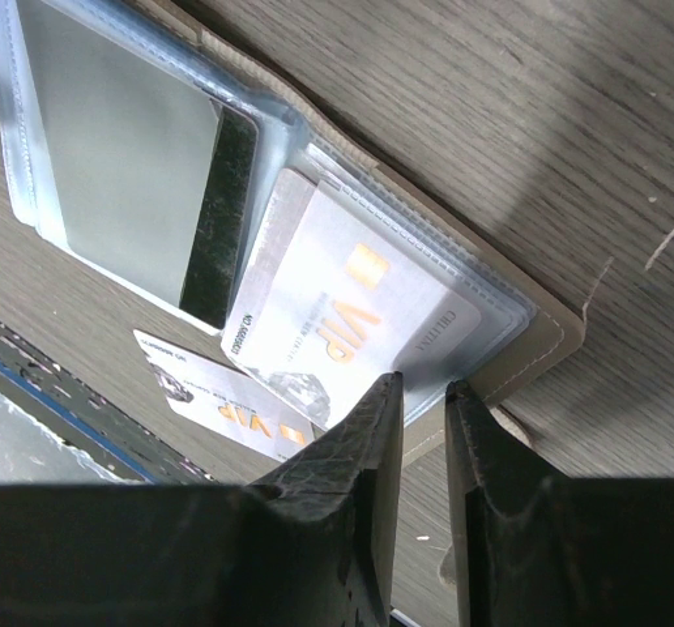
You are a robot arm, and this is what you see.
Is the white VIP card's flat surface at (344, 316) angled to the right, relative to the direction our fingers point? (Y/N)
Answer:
N
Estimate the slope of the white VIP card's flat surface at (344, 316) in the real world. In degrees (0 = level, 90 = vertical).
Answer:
2 degrees.
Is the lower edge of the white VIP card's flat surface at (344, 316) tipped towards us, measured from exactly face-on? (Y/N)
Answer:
N
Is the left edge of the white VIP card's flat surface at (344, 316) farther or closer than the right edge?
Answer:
Farther.
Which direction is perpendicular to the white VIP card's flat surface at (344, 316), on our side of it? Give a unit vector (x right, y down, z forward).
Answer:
(-0.51, 0.61, -0.61)
